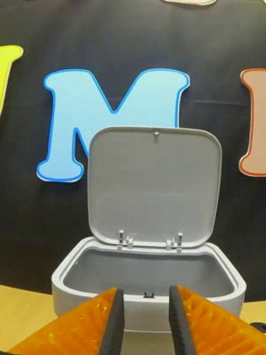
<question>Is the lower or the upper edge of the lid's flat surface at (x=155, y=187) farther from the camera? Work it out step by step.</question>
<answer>Normal (right, down, forward): x=-0.05, y=0.24, z=-0.97
Result: The lower edge</answer>
